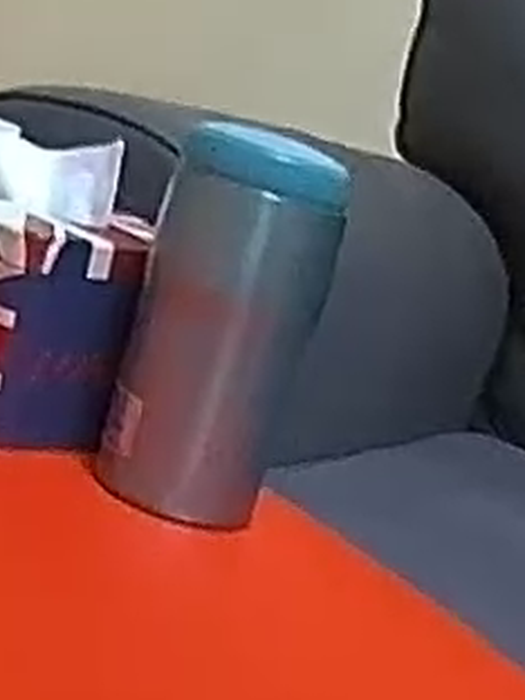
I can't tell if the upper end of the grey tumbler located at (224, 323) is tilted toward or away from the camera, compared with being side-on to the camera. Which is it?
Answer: Toward.
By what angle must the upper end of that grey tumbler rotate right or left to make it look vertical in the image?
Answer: Turn it left by 13 deg.
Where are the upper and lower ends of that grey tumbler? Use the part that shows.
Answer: (267, 129) and (177, 518)
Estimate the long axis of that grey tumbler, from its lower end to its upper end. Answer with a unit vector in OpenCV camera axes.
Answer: (0.26, -0.95, -0.19)
